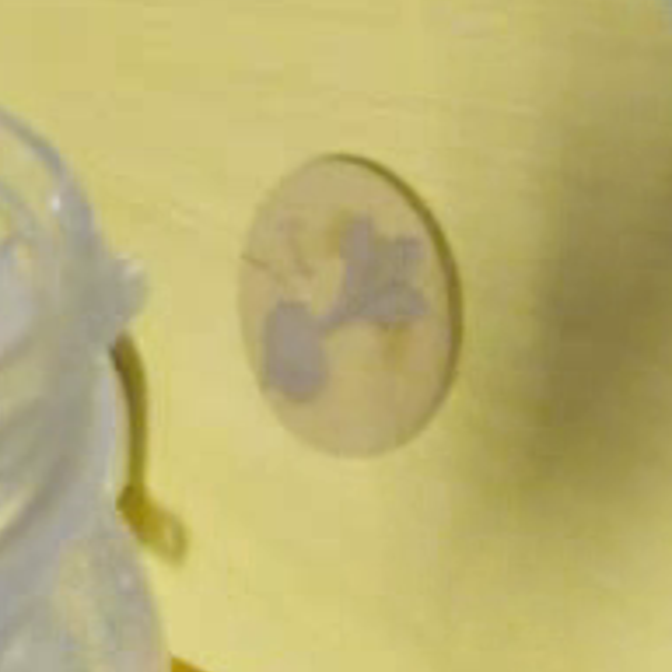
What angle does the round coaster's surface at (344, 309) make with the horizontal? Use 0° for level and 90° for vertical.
0°
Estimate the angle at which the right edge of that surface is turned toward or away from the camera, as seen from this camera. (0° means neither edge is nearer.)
49° toward
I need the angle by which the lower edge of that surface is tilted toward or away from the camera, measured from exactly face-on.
9° away
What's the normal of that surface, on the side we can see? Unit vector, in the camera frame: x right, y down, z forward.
(-0.76, 0.12, -0.64)
